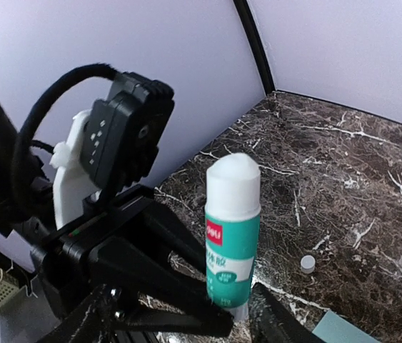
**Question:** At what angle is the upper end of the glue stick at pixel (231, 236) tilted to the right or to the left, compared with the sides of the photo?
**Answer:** right by 3 degrees

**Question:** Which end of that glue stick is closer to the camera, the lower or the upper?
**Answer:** upper

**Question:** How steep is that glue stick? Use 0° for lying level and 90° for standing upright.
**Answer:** 58 degrees

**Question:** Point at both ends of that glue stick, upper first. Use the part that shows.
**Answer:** (234, 153) and (224, 319)

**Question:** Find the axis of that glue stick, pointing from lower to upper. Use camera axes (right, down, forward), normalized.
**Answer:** x=-0.02, y=-0.96, z=-0.27

